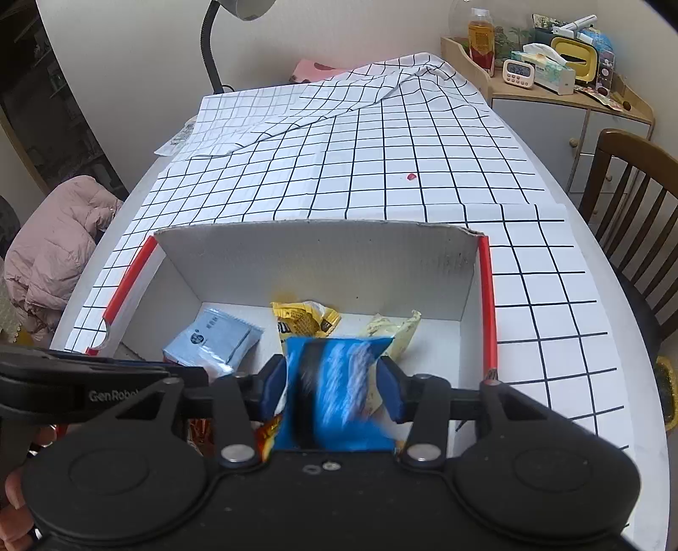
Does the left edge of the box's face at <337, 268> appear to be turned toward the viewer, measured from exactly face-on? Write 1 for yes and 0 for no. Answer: 0
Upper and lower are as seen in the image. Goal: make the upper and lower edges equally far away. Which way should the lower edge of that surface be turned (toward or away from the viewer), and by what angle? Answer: Turn it 48° toward the viewer.
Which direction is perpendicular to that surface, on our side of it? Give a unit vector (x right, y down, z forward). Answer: [-0.20, 0.74, -0.64]
